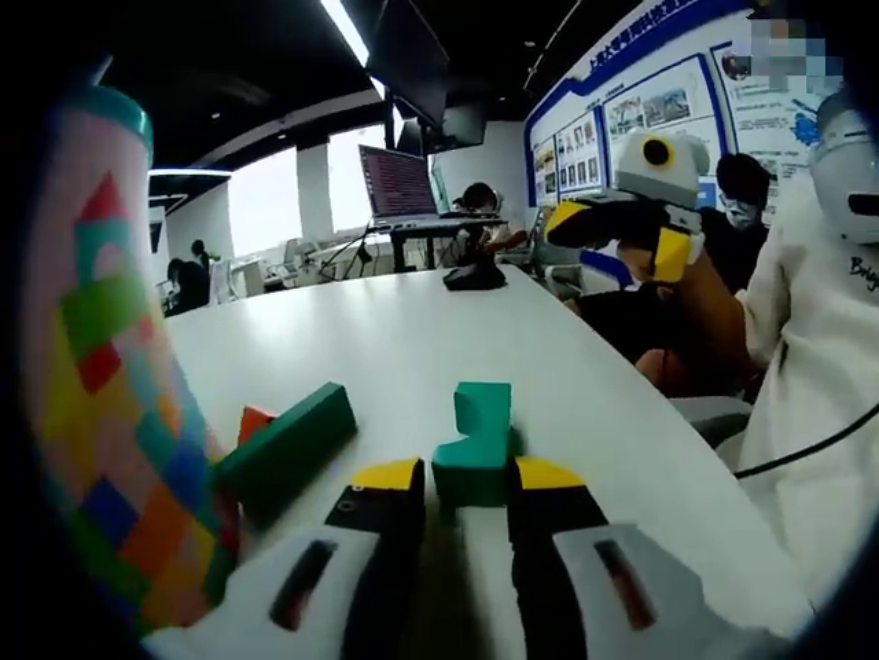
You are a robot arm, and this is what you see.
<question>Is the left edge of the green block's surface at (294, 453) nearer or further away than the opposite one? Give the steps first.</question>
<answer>Normal (right, down, forward): x=0.88, y=0.06, z=-0.46
Result: Nearer.</answer>
